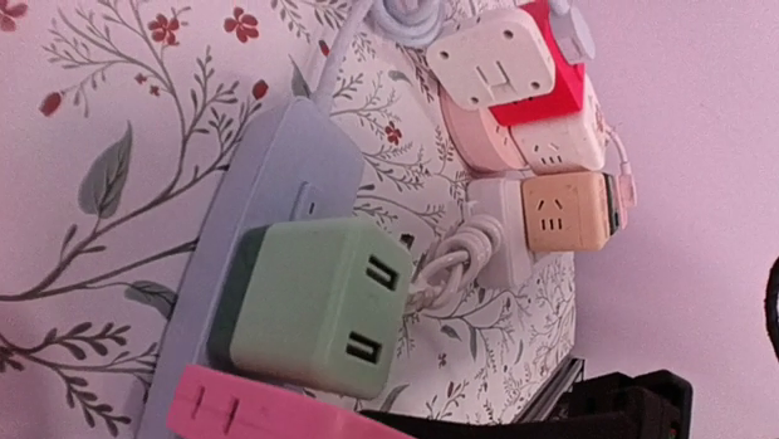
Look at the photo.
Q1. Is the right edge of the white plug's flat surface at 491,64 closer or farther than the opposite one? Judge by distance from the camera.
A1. Closer.

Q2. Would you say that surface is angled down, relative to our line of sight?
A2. Yes.

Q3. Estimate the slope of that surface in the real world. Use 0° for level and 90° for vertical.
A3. 89°.

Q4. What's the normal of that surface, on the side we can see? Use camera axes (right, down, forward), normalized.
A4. x=-0.36, y=0.72, z=-0.59

